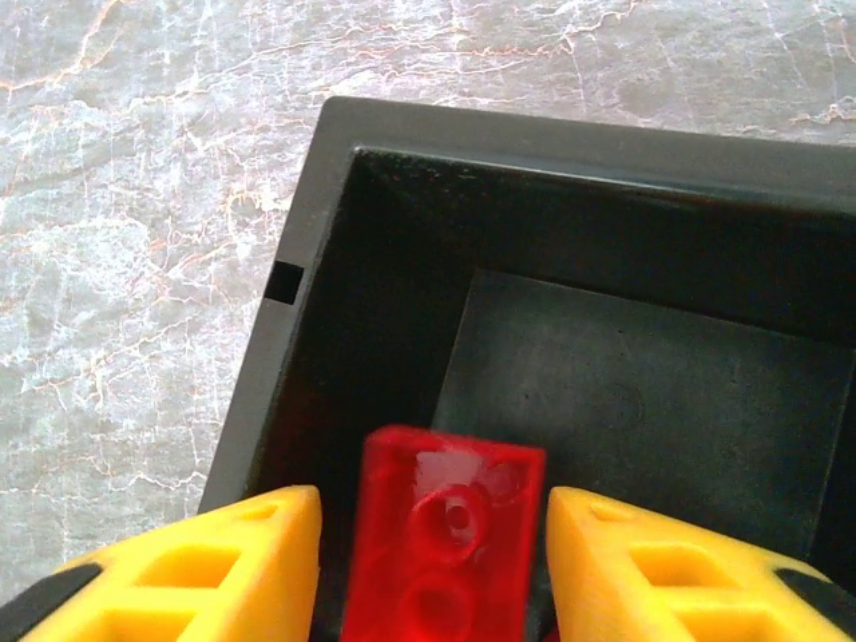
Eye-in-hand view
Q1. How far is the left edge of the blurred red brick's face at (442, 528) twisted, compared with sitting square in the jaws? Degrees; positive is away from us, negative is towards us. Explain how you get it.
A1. Normal (right, down, forward): [-0.09, -0.11, -0.99]
Line between the fingertips: [1.00, 0.00, -0.01]
Result: 4

